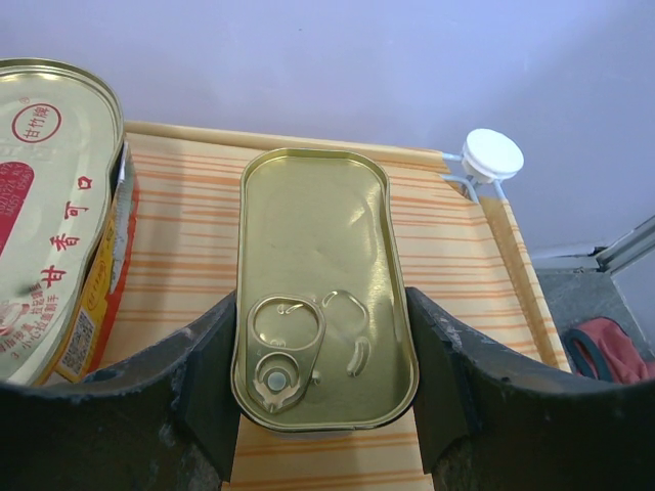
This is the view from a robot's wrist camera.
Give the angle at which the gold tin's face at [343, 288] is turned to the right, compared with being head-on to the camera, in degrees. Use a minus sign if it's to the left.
10
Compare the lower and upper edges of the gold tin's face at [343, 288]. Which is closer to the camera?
lower
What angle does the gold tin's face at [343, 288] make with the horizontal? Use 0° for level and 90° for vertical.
3 degrees
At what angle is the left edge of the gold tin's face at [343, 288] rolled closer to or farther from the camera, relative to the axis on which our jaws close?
closer by 8 degrees
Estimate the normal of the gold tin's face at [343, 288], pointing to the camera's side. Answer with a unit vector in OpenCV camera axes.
[0.12, -0.58, -0.80]
